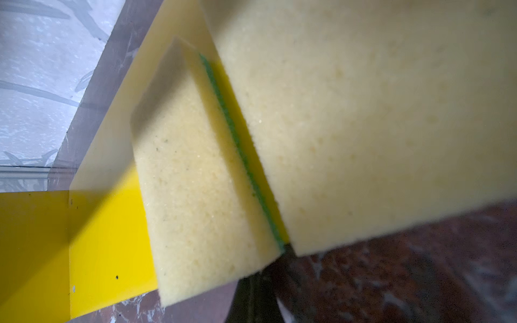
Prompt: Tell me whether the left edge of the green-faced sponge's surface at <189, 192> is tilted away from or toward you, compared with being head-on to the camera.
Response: away from me

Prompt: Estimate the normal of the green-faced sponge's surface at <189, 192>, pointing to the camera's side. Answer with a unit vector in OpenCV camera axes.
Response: (-0.54, -0.08, -0.84)

